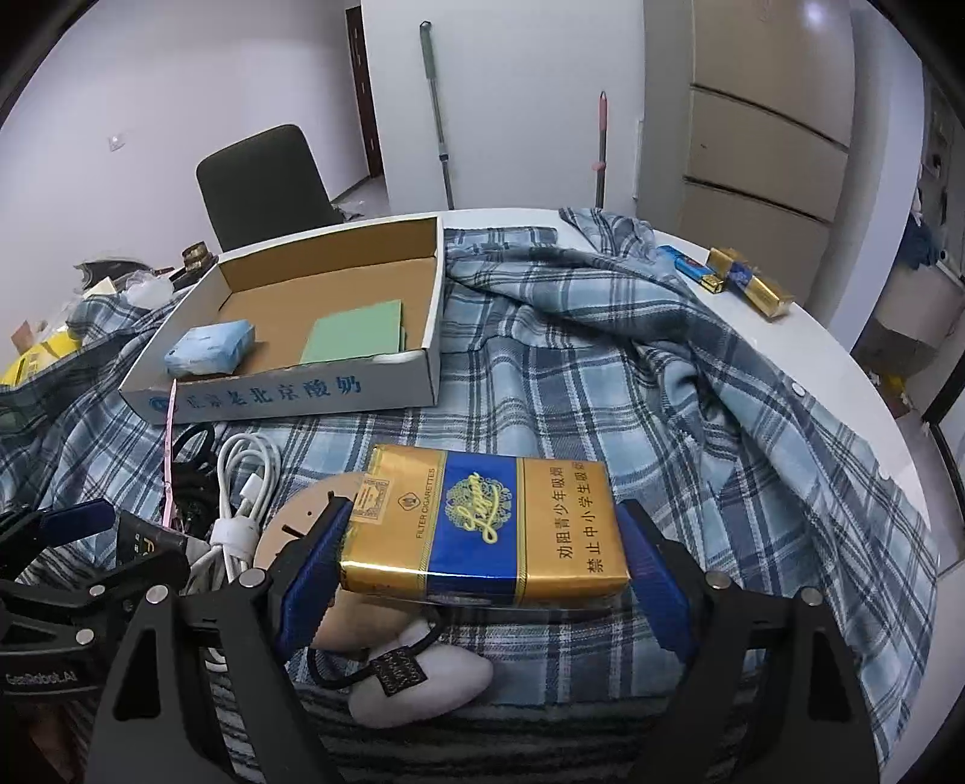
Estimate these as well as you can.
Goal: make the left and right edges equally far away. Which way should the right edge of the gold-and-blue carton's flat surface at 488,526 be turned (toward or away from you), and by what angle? Turn it toward me by 4 degrees
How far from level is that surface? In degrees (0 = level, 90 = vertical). 12 degrees
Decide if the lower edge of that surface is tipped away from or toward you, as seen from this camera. Toward
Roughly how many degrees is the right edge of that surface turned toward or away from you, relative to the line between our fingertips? Away by 2 degrees
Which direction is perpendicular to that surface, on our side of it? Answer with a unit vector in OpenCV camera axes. [0.04, -0.82, -0.57]
